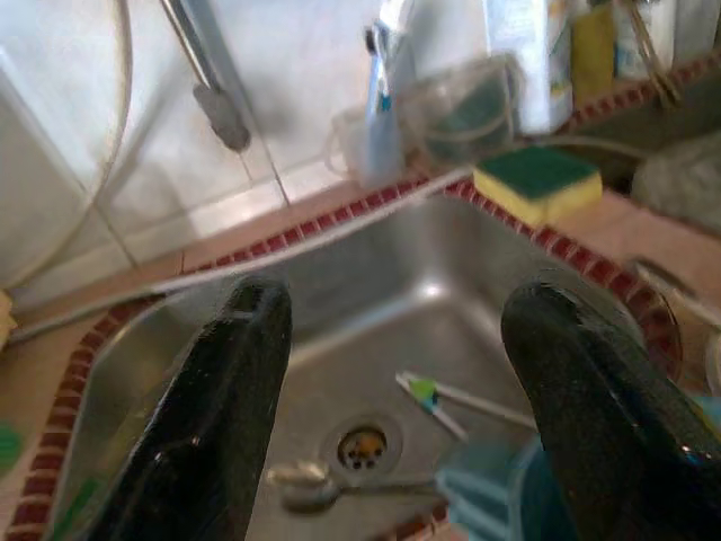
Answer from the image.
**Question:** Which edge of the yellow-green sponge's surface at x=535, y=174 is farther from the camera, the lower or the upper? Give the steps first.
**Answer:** Normal (right, down, forward): [-0.27, -0.75, -0.61]
Result: upper

